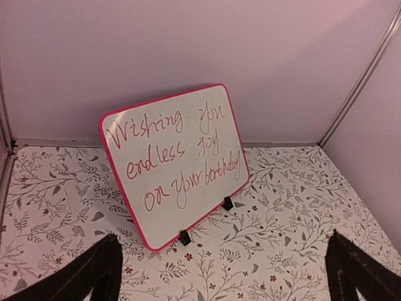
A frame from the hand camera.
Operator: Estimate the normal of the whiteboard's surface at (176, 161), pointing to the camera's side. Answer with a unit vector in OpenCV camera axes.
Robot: [0.67, -0.04, -0.74]
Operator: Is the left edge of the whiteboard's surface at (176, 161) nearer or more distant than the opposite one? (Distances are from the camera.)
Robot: nearer
